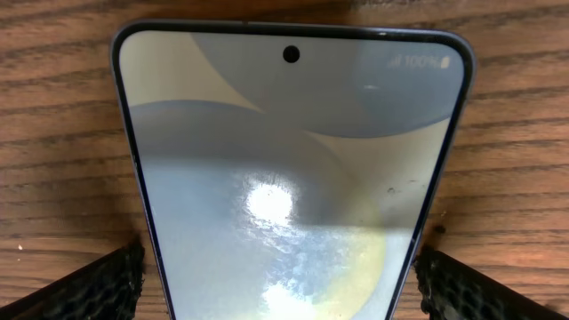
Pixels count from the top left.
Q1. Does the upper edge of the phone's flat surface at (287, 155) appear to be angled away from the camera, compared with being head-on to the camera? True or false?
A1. False.

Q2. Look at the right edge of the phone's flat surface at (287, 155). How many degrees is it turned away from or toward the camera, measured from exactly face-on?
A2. 1° away from the camera.

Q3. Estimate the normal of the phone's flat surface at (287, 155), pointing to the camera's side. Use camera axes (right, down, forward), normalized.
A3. [0.00, 0.46, -0.89]

